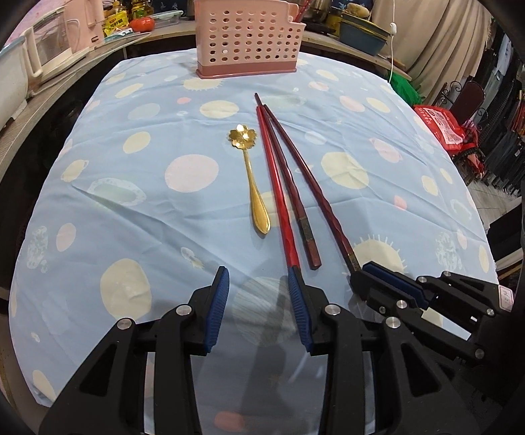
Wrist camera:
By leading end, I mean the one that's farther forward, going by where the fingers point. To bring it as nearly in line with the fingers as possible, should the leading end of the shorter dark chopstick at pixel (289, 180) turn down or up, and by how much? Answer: Turn it 47° down
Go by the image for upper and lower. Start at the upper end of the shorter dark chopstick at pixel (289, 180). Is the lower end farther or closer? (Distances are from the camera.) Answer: Closer
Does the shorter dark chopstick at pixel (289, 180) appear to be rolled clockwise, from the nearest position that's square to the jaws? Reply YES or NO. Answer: NO
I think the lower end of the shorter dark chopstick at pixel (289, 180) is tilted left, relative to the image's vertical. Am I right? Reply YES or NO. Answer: NO
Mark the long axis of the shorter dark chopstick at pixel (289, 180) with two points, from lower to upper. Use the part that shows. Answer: (316, 269) and (255, 93)
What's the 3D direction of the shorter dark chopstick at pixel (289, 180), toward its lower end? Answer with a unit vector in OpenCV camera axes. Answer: x=0.20, y=0.87, z=-0.45
